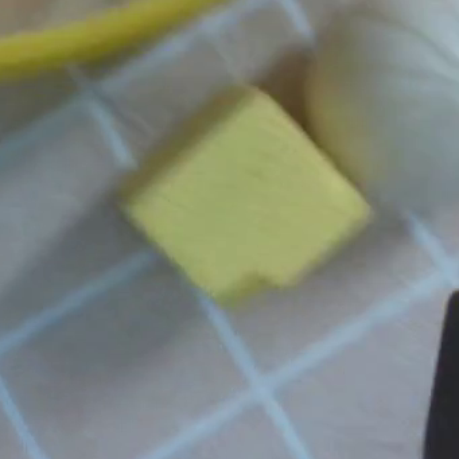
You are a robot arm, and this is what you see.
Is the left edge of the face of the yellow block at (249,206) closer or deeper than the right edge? closer
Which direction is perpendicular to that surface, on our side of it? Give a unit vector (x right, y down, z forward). x=0.20, y=0.10, z=-0.97
